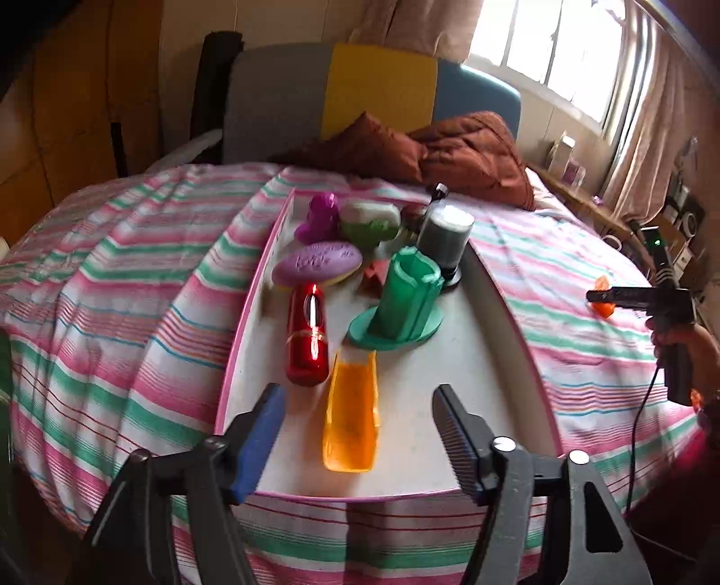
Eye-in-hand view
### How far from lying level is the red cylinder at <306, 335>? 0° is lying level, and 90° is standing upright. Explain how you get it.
Ends: upper <306, 283>; lower <307, 386>
Axis, lower to upper (right, down, forward): x=-0.12, y=-0.70, z=0.71
Up: x=0.11, y=-0.73, z=-0.67
Result: 1°.

